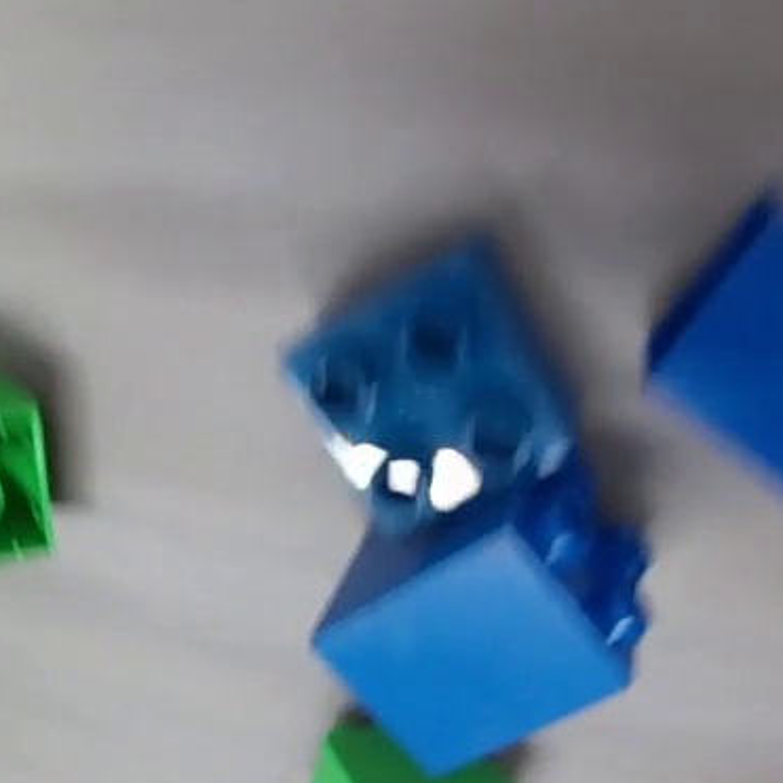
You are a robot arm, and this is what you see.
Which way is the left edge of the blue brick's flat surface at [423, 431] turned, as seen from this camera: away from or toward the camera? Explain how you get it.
Normal (right, down, forward): (-0.21, 0.28, -0.94)
Result: away
